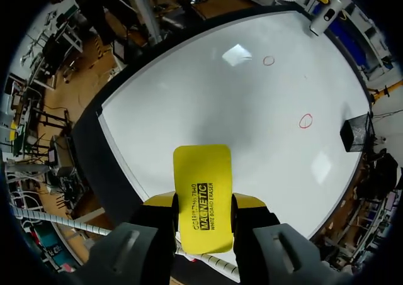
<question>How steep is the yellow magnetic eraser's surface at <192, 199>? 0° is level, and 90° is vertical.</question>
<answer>10°</answer>
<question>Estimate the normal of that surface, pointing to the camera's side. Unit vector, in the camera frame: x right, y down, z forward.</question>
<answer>x=0.05, y=-0.20, z=-0.98</answer>
